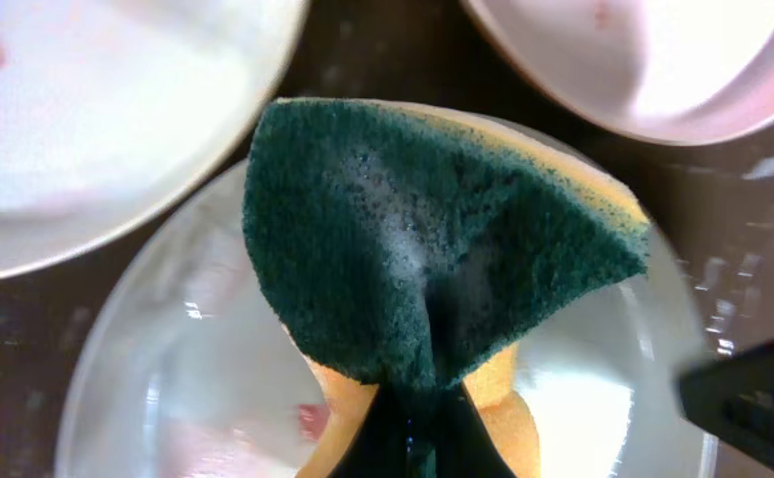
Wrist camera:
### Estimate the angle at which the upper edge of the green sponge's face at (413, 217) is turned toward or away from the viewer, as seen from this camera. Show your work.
Normal (right, down, forward): x=-0.20, y=0.10, z=-0.98
Result: Toward by 3°.

